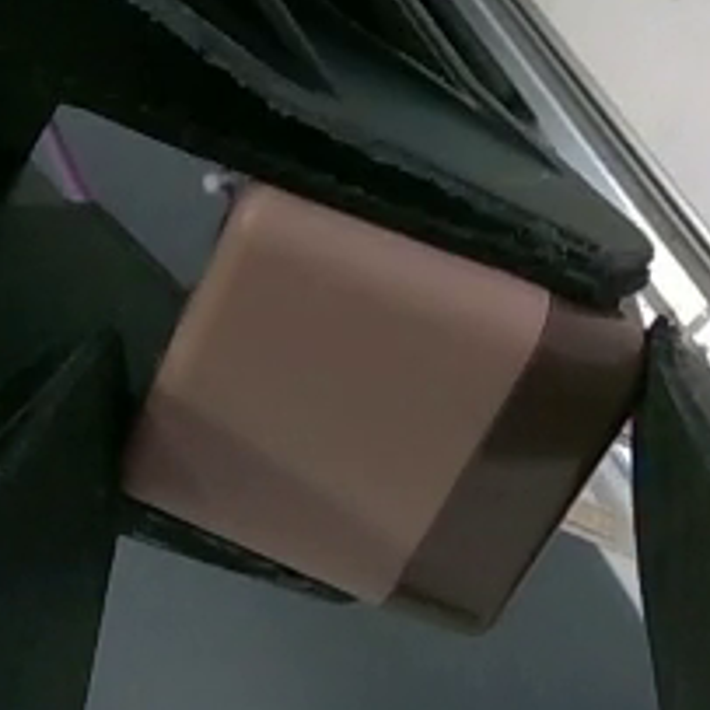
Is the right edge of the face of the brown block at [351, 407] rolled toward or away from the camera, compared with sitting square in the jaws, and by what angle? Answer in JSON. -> {"direction": "none", "degrees": 0}
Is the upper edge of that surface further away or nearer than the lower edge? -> nearer
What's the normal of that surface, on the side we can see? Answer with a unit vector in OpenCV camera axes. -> [-0.06, 0.48, -0.88]
